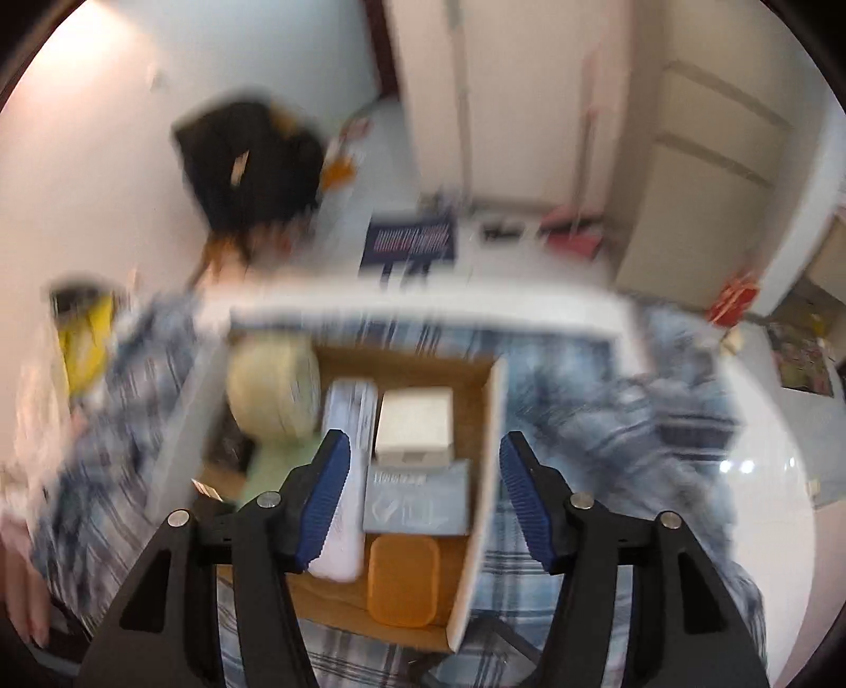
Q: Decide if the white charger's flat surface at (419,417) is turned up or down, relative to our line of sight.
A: up
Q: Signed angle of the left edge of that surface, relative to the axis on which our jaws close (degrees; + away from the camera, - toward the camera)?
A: 8
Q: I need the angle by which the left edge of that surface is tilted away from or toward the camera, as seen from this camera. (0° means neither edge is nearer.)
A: 11 degrees away from the camera
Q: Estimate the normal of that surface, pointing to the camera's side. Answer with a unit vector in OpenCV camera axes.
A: [-0.13, -0.84, -0.53]
